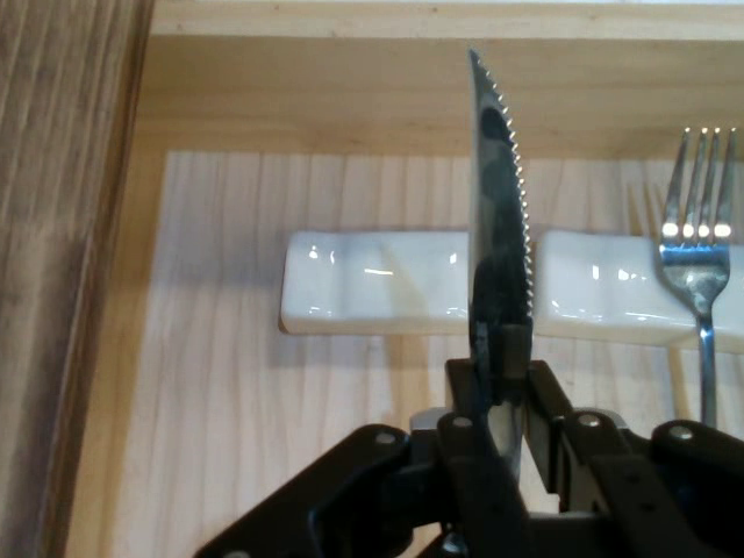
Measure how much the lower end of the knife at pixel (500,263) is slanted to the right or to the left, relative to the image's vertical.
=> 2 degrees to the right.
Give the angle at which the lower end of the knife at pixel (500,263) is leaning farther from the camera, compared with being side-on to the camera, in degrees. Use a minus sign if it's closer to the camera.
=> 12
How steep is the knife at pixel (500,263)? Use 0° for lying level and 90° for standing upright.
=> 29 degrees.
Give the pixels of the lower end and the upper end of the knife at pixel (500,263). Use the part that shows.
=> (507,476) and (494,48)
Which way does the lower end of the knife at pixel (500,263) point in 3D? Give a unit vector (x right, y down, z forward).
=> x=0.07, y=0.98, z=0.21
